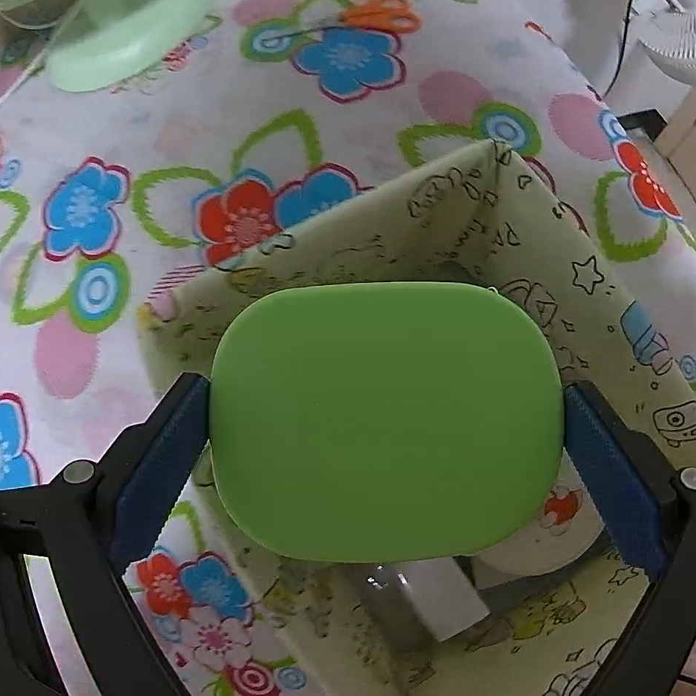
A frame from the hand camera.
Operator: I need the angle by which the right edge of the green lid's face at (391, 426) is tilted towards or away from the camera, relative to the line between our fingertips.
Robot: 0 degrees
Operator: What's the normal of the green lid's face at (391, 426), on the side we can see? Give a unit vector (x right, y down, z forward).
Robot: (-0.06, -0.08, -1.00)
